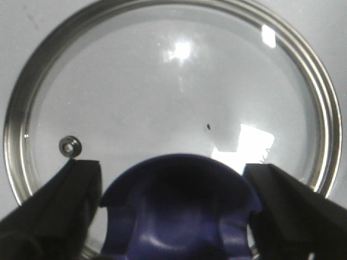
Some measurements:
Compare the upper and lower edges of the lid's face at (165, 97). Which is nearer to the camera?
The upper edge

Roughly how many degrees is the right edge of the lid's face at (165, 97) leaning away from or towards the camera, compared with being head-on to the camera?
Away from the camera by 1 degree

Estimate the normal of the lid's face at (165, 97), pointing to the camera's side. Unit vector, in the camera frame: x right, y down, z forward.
[0.04, 0.35, -0.94]

